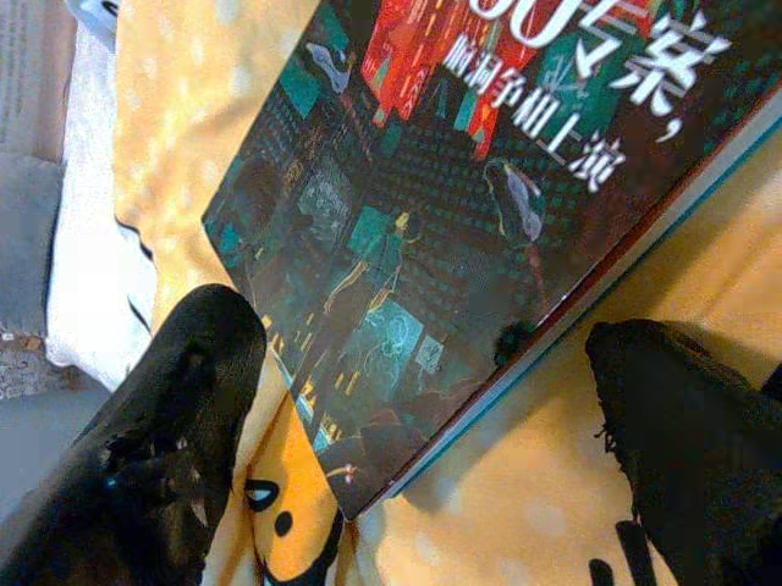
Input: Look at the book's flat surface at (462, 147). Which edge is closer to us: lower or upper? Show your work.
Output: Normal (right, down, forward): (-0.77, -0.08, -0.64)
Result: The lower edge.
